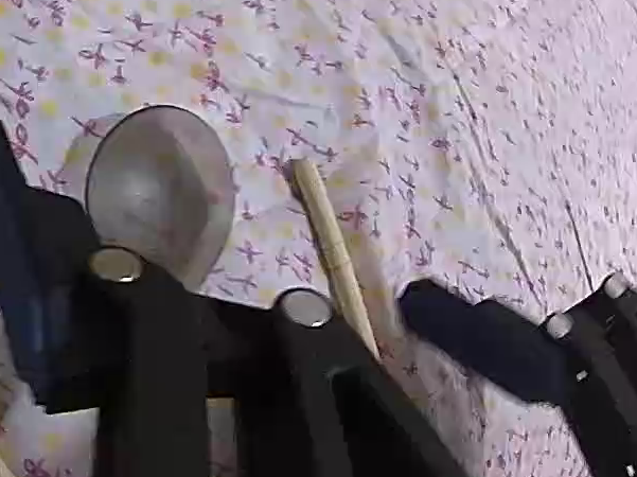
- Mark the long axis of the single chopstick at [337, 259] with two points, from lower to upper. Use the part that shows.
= [370, 360] and [296, 159]
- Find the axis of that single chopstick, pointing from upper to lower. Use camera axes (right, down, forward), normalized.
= [0.42, 0.91, 0.06]
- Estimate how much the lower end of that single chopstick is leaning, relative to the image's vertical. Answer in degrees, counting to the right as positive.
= 20
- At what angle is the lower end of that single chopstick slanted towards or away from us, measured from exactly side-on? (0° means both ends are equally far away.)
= Away by 6°
